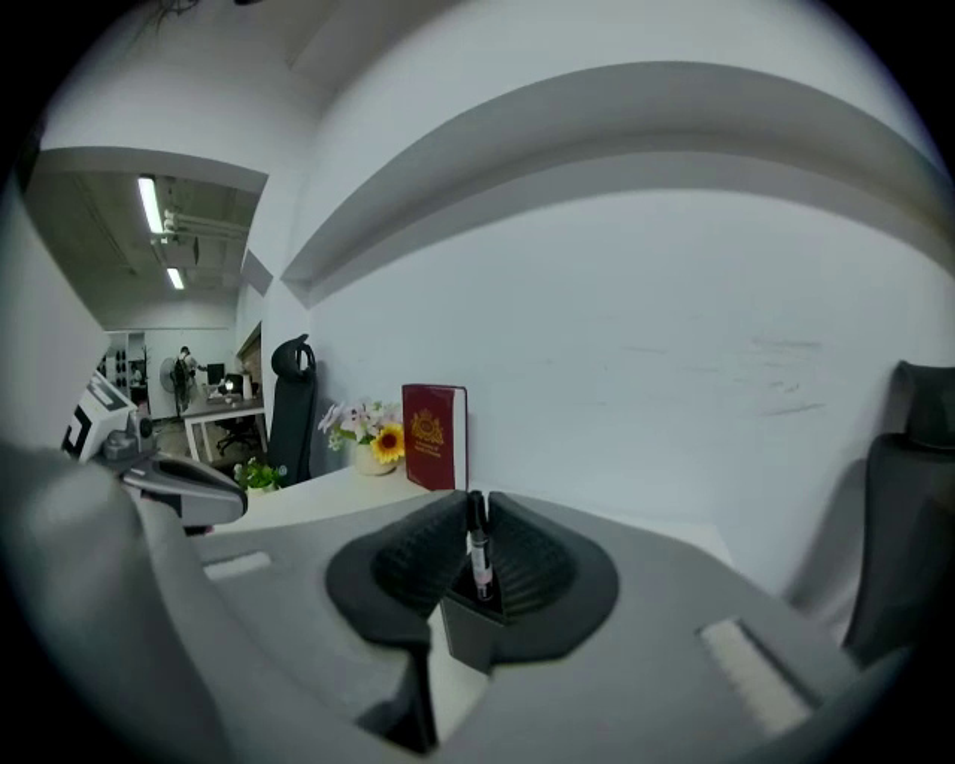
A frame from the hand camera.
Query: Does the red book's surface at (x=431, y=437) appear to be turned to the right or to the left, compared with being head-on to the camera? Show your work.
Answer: Normal (right, down, forward): x=-0.58, y=0.04, z=-0.81
Result: Left
